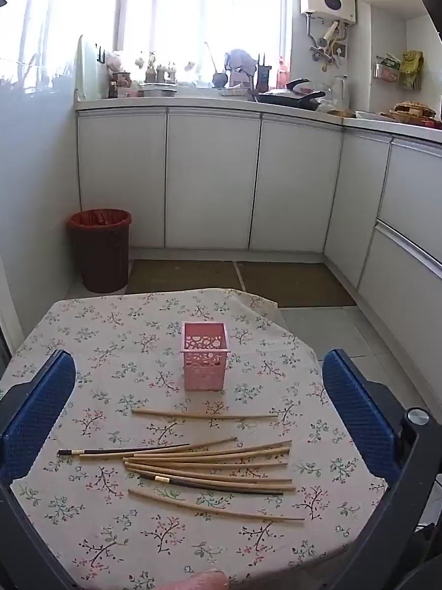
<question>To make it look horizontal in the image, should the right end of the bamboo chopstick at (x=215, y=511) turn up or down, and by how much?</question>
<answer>Turn it 10 degrees up.</answer>
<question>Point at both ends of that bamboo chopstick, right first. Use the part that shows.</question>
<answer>(x=304, y=519) and (x=128, y=490)</answer>
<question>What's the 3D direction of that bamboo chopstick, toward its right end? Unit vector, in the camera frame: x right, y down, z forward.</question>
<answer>(0.98, 0.14, -0.10)</answer>
